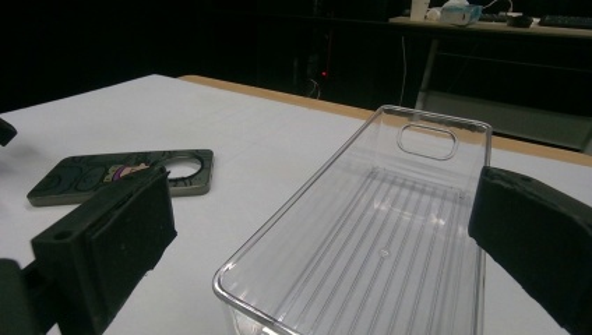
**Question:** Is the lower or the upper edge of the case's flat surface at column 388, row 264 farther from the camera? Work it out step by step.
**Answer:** Normal (right, down, forward): [0.02, -0.85, -0.52]
Result: Upper

